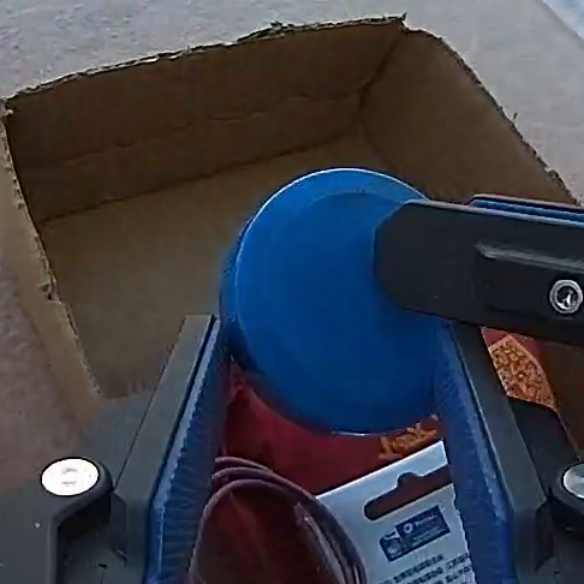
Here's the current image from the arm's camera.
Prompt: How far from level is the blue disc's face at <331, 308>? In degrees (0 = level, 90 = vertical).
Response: 21 deg

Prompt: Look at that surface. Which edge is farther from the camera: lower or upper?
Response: upper

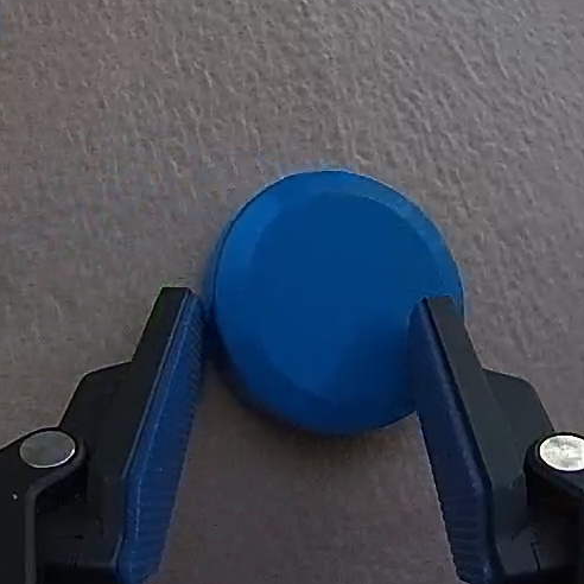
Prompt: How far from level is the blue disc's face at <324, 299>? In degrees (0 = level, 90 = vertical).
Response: 4 deg

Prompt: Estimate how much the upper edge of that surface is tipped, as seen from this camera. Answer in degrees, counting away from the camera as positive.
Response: 10

